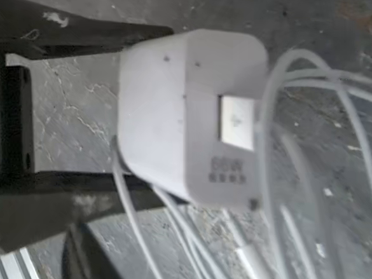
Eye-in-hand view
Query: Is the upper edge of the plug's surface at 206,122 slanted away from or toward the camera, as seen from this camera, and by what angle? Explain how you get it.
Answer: Normal (right, down, forward): (0.51, 0.06, -0.86)
Result: toward by 2 deg
